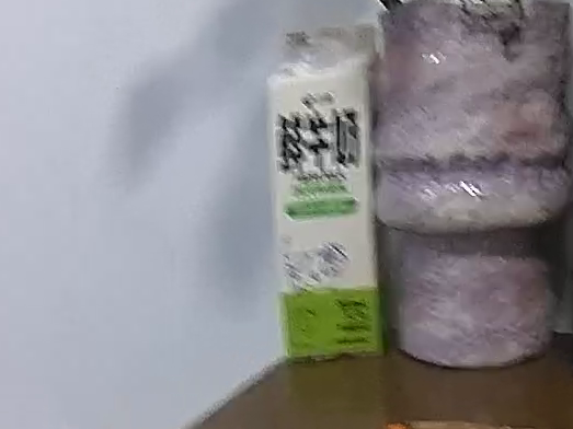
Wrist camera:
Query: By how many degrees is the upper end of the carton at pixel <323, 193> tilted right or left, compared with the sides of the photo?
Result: left by 2 degrees
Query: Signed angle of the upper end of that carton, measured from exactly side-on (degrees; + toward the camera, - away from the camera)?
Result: 5
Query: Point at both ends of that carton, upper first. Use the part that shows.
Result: <322, 28> and <334, 358>
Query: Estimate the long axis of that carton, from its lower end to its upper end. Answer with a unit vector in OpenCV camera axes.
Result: x=-0.09, y=-0.99, z=-0.10
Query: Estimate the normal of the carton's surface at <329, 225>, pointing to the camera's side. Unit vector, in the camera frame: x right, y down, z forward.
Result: x=-0.30, y=0.13, z=-0.95
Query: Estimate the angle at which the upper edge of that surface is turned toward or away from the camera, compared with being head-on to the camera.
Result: toward the camera by 8 degrees
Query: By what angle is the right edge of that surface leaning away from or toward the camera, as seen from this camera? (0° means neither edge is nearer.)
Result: toward the camera by 14 degrees
